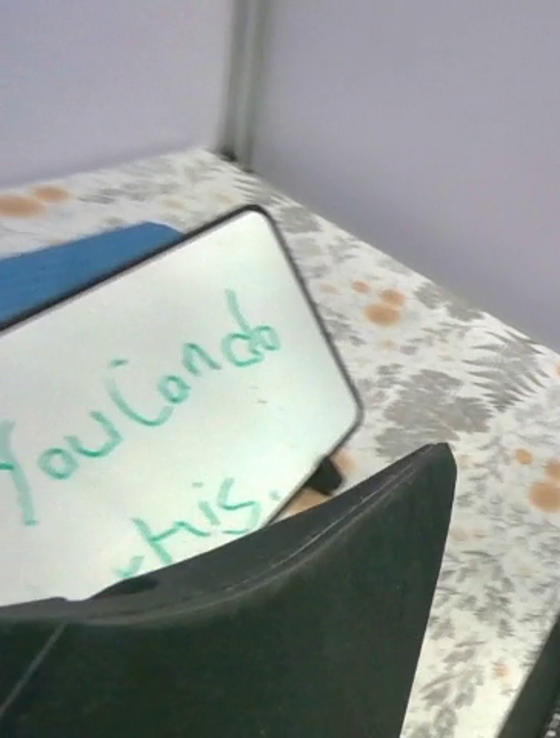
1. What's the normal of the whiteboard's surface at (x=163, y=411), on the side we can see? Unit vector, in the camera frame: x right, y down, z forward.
[0.72, -0.04, -0.69]
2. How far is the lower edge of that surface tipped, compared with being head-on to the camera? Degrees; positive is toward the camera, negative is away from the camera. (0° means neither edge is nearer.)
1
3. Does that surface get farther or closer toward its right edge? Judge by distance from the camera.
Farther.
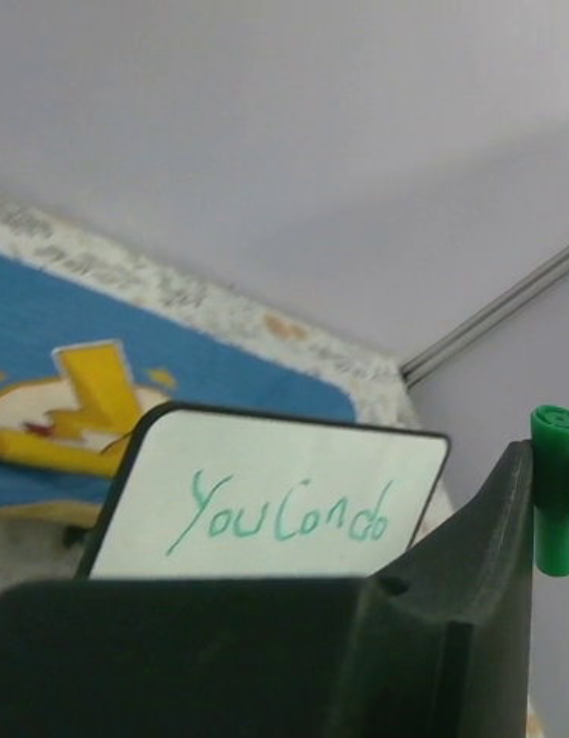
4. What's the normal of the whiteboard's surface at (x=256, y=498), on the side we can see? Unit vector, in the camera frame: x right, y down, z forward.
[0.59, 0.35, -0.73]
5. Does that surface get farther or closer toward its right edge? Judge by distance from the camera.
Farther.
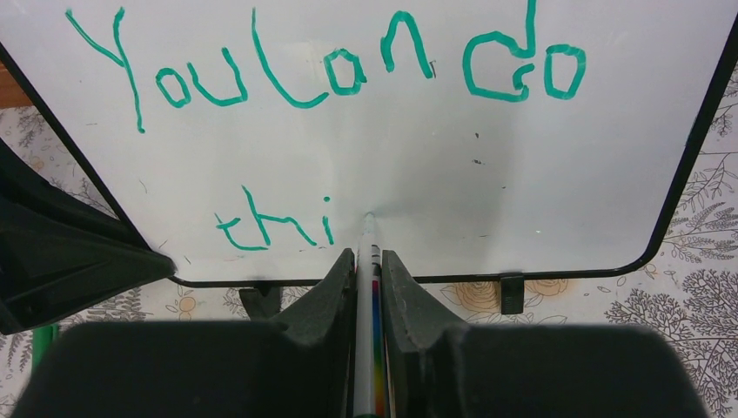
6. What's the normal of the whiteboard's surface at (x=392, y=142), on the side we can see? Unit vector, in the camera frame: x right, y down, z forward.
[-0.11, 0.61, -0.78]
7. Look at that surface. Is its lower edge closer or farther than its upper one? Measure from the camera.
Farther.
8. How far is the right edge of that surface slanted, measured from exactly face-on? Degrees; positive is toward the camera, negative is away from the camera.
4
